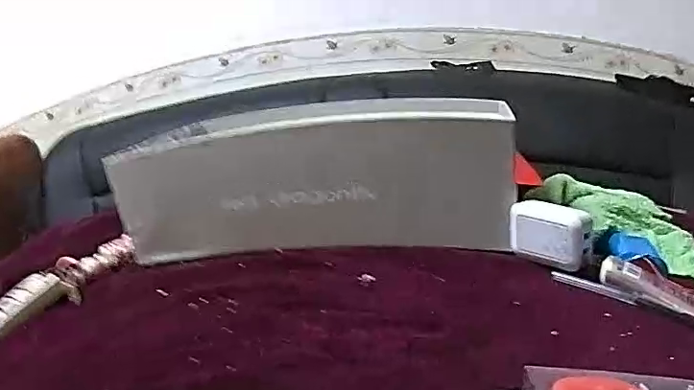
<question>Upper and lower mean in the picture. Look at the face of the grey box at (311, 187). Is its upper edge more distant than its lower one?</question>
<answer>Nope.</answer>
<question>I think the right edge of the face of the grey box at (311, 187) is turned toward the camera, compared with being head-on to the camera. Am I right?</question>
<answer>Yep.</answer>
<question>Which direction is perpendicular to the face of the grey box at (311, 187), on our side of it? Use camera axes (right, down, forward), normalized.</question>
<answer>(-0.19, 0.27, -0.94)</answer>
